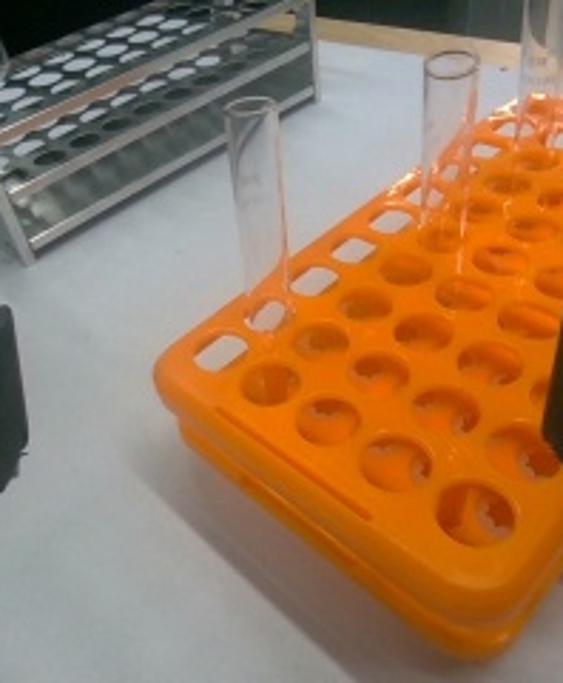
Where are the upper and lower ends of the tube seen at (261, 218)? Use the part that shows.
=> (249, 97) and (272, 331)
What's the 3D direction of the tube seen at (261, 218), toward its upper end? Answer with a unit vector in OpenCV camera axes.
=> x=-0.06, y=-0.72, z=-0.69
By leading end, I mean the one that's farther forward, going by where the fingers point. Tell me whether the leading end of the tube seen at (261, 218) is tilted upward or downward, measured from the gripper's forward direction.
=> down
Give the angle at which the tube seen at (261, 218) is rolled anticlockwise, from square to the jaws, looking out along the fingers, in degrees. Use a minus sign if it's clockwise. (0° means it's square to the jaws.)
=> 7
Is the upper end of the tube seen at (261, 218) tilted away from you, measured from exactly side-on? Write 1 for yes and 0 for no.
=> 0
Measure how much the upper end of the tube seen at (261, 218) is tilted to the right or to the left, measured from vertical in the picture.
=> left by 6°
